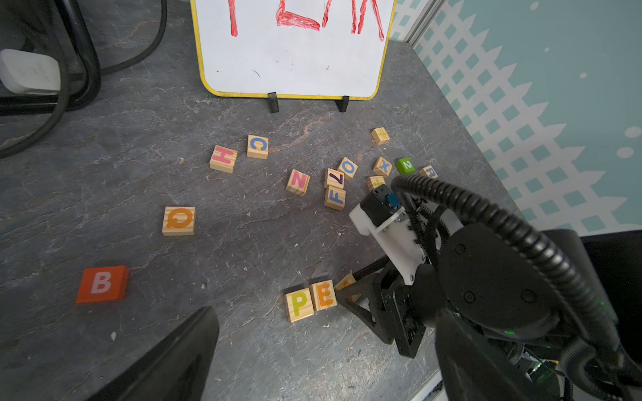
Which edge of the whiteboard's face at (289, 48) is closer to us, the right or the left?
Left.
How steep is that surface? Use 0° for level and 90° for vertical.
55°.
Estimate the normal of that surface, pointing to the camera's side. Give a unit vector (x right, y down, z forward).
(0.52, 0.49, -0.69)
